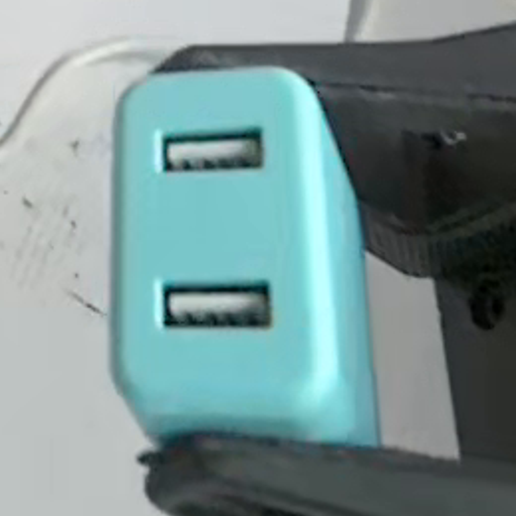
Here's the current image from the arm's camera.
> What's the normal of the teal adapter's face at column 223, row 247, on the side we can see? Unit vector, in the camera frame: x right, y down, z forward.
x=-0.11, y=-0.32, z=-0.94
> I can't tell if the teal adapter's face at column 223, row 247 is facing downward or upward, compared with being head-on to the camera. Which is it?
Up.
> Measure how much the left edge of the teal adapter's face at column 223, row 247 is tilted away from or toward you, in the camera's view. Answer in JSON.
{"direction": "away", "degrees": 8}
